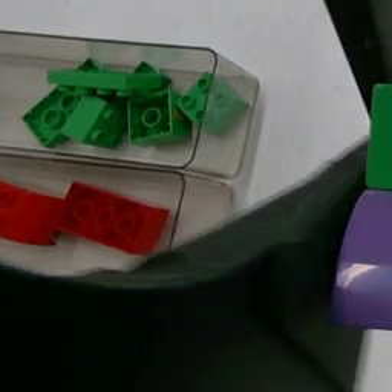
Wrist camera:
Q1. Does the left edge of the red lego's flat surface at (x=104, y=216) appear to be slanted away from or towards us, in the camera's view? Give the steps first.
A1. Normal (right, down, forward): x=-0.48, y=-0.09, z=-0.88
Result: away

